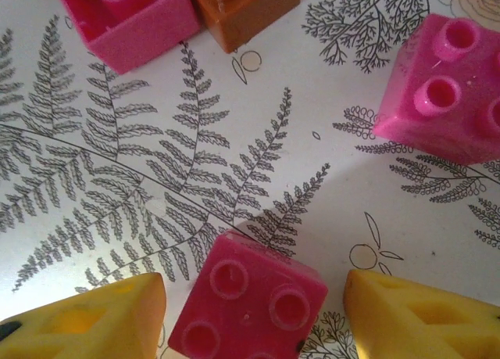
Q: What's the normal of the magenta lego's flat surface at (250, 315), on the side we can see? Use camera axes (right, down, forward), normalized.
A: x=-0.02, y=-0.01, z=-1.00
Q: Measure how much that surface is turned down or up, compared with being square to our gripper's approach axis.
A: 27° up
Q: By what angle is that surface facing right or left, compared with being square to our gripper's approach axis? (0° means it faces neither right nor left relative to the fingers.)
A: 1° left
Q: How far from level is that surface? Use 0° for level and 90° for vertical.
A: 5°
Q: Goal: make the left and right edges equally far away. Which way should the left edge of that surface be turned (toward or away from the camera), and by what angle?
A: turn it 1° toward the camera
